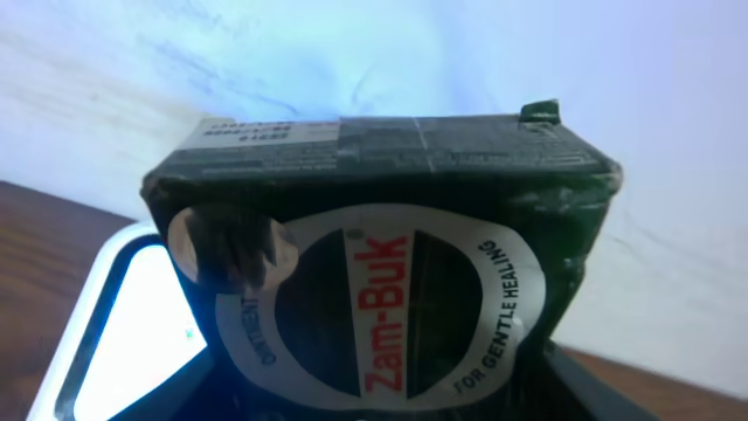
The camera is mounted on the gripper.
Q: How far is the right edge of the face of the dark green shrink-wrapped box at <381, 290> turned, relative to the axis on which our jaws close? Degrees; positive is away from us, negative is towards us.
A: 2
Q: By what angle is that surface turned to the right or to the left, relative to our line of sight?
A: to the right by 3°
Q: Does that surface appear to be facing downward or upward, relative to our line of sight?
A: downward
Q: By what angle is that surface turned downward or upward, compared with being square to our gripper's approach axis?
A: downward by 2°
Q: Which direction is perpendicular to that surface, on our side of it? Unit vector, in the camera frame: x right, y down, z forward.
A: x=0.03, y=0.45, z=-0.89
